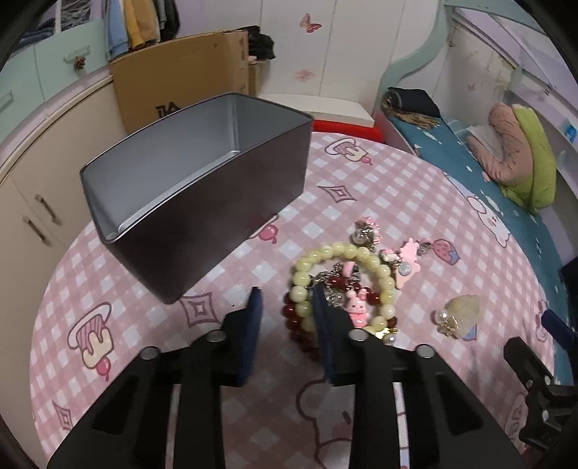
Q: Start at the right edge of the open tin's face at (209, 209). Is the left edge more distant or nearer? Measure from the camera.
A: Nearer
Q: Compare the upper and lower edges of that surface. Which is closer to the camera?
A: The upper edge
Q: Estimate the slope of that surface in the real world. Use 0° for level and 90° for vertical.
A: 89 deg
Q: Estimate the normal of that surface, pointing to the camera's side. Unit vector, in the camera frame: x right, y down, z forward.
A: (0.77, 0.54, -0.34)
